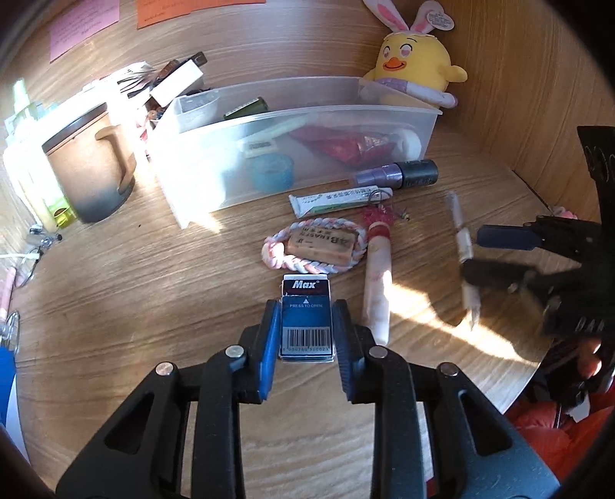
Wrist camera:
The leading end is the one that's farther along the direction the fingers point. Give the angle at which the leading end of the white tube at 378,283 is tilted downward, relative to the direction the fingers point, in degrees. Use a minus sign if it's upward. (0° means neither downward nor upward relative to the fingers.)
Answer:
-35
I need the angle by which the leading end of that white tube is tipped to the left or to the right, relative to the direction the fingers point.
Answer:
14 deg right
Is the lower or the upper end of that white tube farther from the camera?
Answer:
upper
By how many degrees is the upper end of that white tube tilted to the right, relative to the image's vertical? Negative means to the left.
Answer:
2
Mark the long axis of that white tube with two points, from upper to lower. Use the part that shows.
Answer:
378,221 and 374,345
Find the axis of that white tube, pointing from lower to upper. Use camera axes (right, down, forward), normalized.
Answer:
[0.20, -0.75, 0.63]
